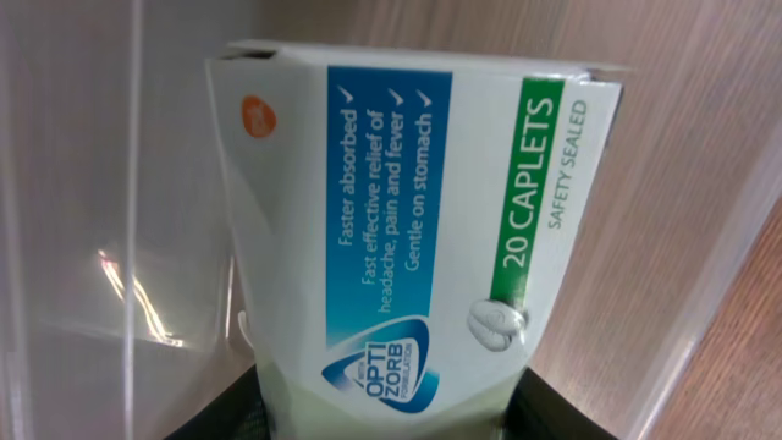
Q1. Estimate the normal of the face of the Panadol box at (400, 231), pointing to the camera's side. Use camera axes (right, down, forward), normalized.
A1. x=0.03, y=0.34, z=-0.94

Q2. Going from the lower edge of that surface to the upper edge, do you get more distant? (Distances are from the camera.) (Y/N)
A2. N

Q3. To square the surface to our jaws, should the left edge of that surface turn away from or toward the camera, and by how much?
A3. Turn it 2 deg away from the camera

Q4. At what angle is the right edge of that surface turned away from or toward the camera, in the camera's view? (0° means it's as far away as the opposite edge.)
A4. 3 deg away from the camera

